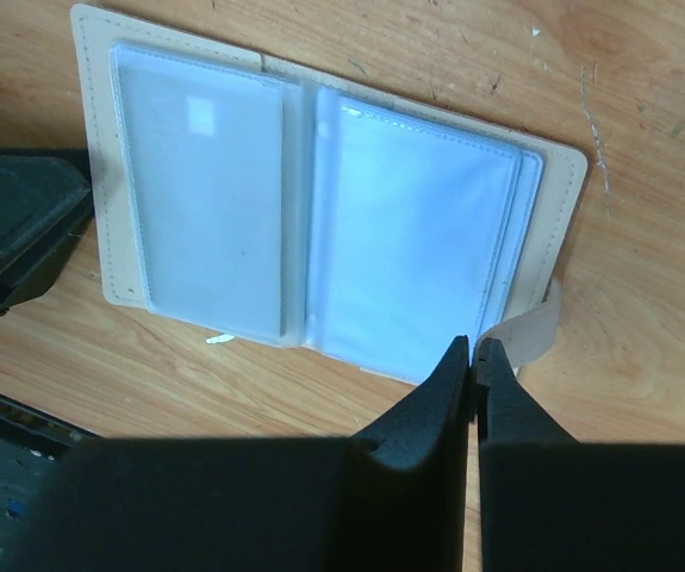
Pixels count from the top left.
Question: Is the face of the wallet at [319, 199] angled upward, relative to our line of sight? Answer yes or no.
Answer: No

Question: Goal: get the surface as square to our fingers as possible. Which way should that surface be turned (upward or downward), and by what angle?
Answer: Turn it 21° downward

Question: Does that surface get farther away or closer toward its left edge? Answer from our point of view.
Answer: Farther away

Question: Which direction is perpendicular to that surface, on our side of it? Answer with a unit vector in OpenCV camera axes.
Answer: [-0.40, 0.48, -0.78]

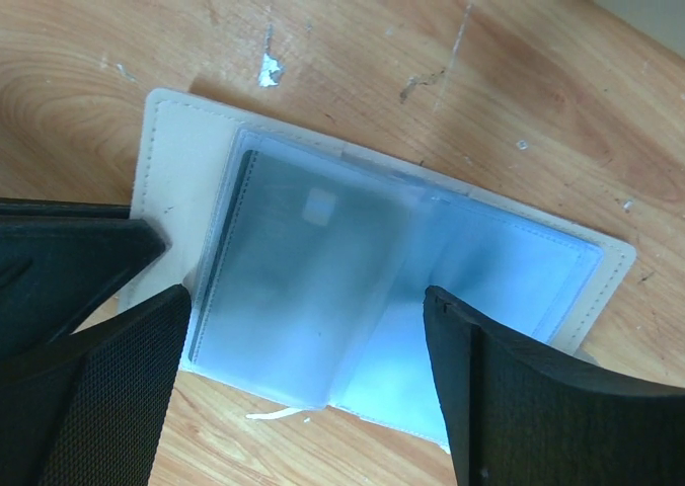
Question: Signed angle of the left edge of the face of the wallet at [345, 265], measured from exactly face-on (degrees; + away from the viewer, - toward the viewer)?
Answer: -4

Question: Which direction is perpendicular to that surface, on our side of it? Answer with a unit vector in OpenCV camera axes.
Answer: [0.06, 0.41, -0.91]

